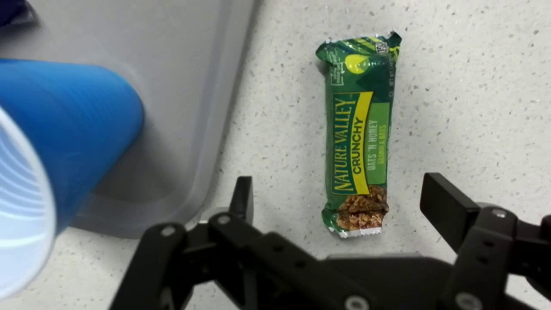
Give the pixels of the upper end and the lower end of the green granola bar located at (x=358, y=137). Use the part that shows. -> (x=362, y=34) and (x=354, y=237)
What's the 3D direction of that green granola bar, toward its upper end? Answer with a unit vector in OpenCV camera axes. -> (-0.05, -0.94, -0.34)
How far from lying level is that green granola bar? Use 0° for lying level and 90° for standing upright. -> 1 degree
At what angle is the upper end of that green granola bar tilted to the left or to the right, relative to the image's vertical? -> 2 degrees right
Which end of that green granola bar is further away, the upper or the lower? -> lower
